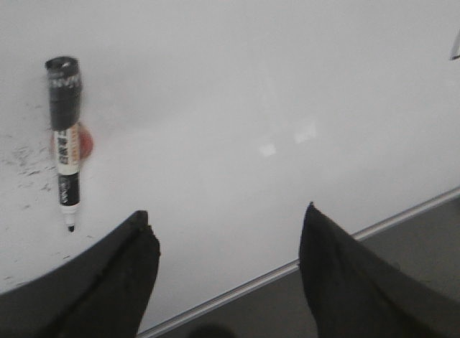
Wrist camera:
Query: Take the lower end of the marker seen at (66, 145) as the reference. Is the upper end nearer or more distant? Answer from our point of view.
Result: nearer
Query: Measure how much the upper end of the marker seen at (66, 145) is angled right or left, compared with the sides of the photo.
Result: 3° left
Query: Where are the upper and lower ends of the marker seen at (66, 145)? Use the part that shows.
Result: (62, 56) and (70, 231)
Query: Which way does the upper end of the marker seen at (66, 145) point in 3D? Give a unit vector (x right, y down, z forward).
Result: [0.18, -0.85, -0.50]
